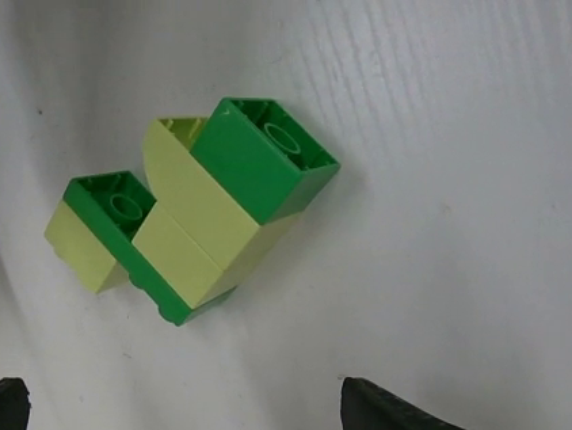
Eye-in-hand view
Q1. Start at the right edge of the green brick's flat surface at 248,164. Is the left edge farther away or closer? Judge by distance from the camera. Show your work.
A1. Normal (right, down, forward): (-0.39, 0.15, -0.91)
Result: farther away

